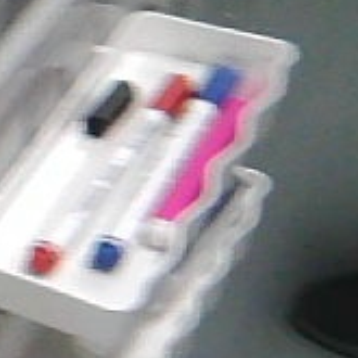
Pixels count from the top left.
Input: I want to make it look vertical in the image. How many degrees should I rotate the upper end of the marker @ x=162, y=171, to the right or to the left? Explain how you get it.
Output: Ends: upper x=232, y=67; lower x=96, y=269
Result: Turn it left by 34°
